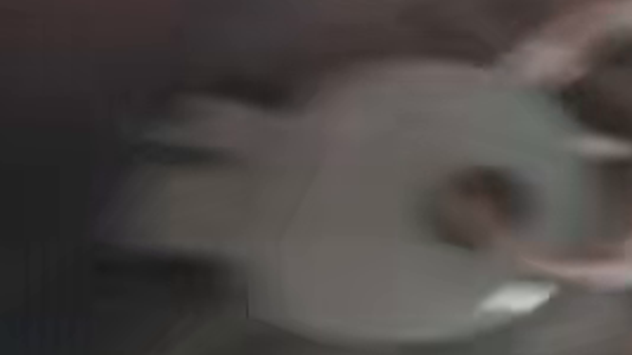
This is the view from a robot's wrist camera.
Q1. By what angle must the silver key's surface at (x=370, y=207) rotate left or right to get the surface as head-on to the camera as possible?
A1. Turn it 1° right.

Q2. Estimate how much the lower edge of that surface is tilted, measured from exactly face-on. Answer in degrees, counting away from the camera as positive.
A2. 4

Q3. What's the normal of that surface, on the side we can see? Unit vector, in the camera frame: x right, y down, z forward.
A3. (-0.04, 0.06, -1.00)

